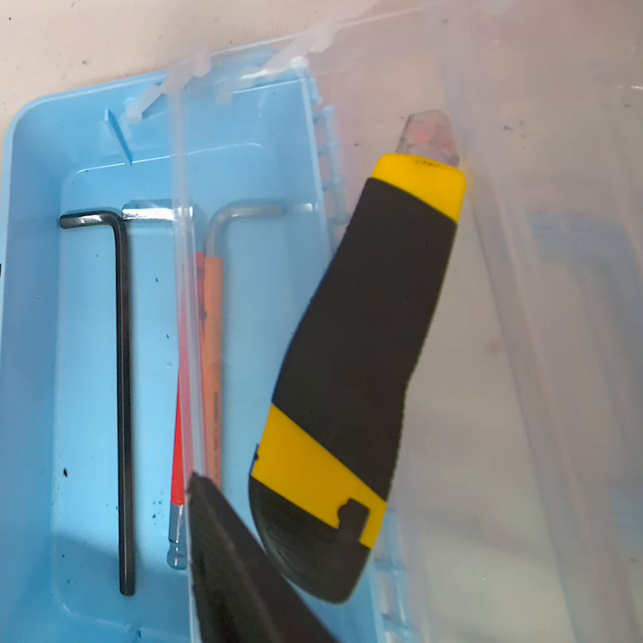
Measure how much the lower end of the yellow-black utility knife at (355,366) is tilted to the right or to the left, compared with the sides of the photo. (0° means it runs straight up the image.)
17° left
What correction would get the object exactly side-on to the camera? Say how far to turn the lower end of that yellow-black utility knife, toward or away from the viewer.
Turn it 12° away from the viewer
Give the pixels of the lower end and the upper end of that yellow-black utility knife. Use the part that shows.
(288,579) and (421,156)
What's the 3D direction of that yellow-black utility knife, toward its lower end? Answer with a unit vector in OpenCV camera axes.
(-0.31, 0.92, -0.24)
